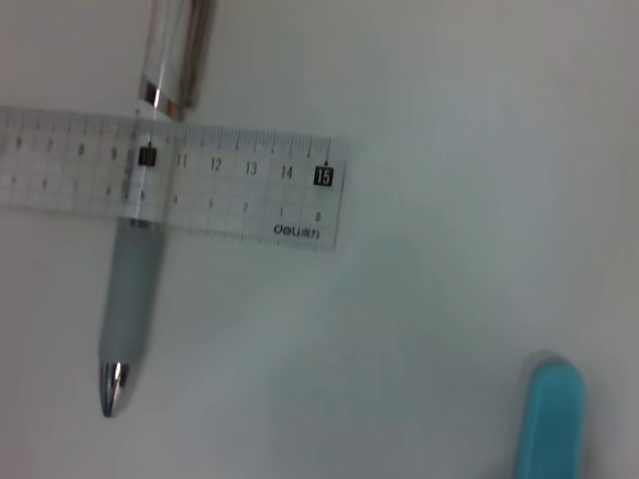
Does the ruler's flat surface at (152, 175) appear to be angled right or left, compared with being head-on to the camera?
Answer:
Left
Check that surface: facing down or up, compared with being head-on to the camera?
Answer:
Up
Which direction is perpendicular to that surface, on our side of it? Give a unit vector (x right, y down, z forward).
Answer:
[-0.27, -0.08, -0.96]
